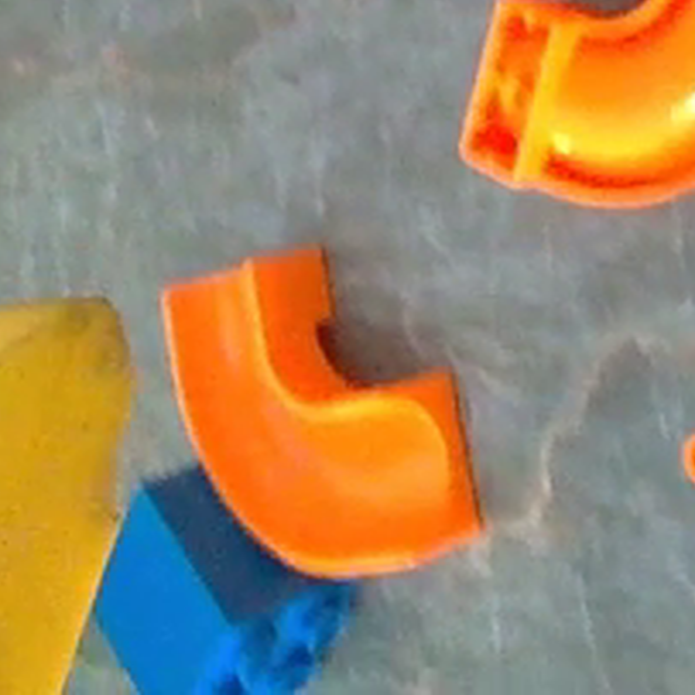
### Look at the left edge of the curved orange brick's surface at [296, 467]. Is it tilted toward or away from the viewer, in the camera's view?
away

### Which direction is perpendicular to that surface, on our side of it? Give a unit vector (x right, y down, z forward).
x=-0.57, y=0.04, z=-0.82

